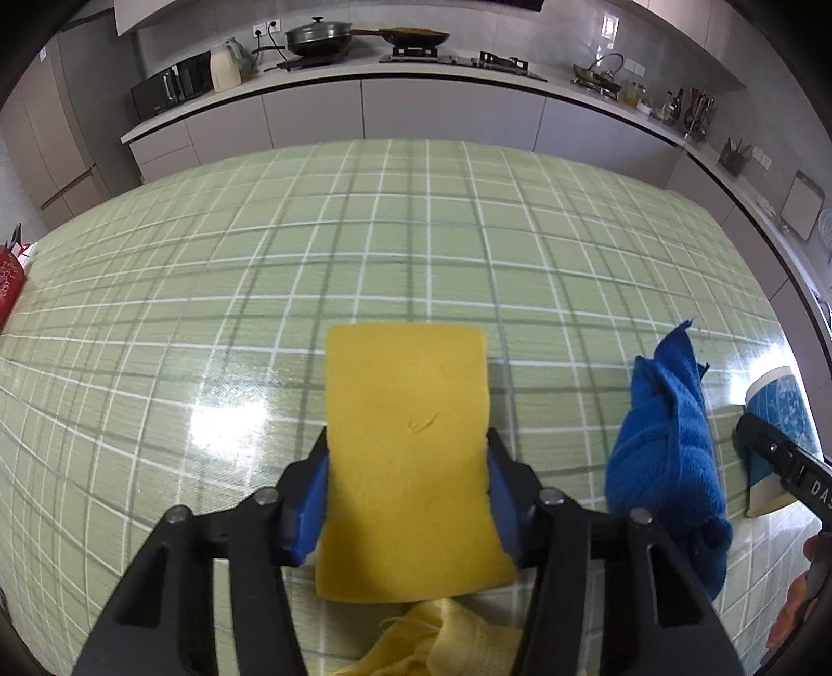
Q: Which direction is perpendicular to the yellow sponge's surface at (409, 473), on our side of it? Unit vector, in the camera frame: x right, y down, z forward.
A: (0.07, -0.41, -0.91)
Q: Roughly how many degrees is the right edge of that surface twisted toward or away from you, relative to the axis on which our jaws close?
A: 1 degree away from me
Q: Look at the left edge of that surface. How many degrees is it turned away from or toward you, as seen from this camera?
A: 3 degrees toward me
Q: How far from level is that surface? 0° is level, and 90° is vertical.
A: 8 degrees
